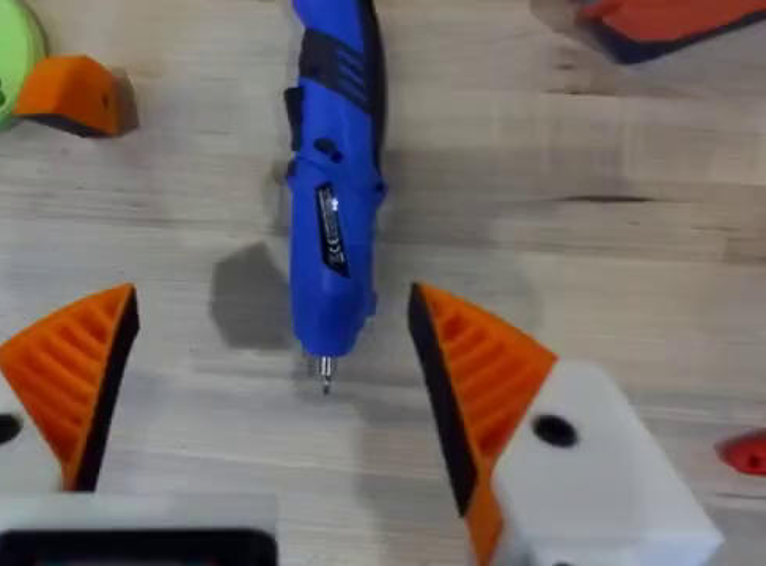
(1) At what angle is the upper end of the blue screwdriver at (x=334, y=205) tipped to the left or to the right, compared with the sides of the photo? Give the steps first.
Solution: Ends: upper (x=342, y=0); lower (x=327, y=393)
Result: 2 degrees to the right
